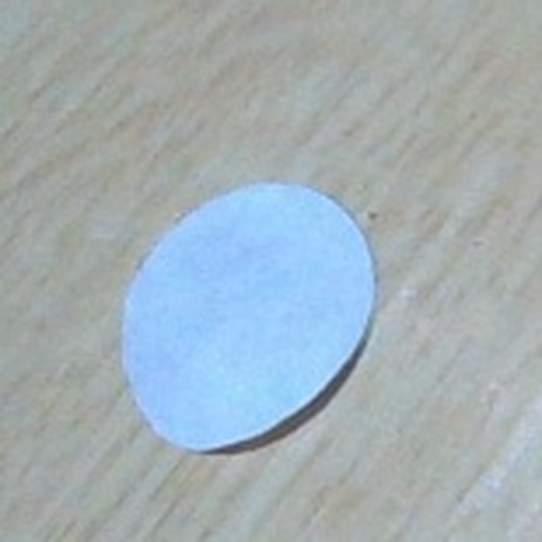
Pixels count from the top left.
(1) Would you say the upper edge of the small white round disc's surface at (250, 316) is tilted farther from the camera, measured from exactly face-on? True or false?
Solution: True
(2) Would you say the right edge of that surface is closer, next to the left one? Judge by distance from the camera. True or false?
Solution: True
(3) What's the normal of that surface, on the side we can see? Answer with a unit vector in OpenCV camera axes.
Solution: (-0.60, -0.38, -0.71)
